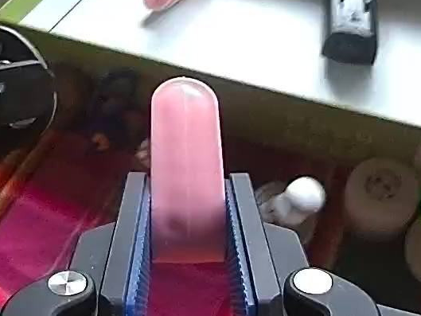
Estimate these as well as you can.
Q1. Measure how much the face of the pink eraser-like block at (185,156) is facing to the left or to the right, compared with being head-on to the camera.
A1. Left by 7 degrees

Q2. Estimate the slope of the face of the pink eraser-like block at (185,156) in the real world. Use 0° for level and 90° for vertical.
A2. 12 degrees

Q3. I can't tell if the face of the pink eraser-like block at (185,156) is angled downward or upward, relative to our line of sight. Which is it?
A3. Up

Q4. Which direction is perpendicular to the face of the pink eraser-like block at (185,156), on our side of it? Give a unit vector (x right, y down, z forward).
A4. [-0.06, -0.41, -0.91]

